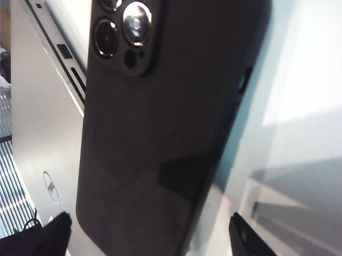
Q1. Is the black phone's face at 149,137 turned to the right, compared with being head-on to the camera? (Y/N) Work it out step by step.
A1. Normal (right, down, forward): x=-0.59, y=0.22, z=-0.78
Result: N

